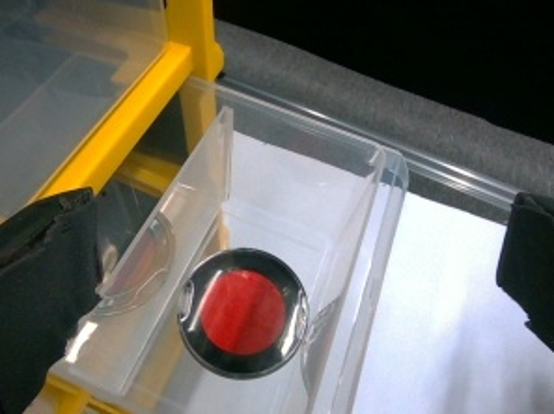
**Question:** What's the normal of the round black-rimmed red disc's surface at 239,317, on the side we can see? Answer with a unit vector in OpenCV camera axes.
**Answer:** x=0.08, y=-0.51, z=-0.86

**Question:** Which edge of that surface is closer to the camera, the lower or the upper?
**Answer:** the lower edge

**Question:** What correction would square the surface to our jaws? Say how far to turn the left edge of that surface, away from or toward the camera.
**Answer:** turn it away from the camera by 3°

